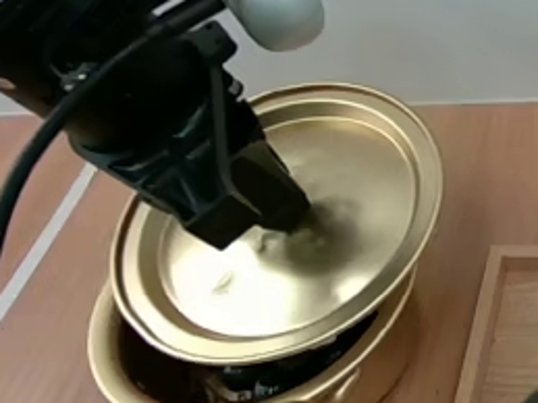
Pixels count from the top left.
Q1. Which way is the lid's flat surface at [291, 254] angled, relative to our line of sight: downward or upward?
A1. Up.

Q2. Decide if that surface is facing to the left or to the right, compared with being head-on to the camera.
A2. Left.

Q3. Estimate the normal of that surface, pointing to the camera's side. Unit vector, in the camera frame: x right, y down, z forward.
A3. x=-0.47, y=-0.53, z=-0.71

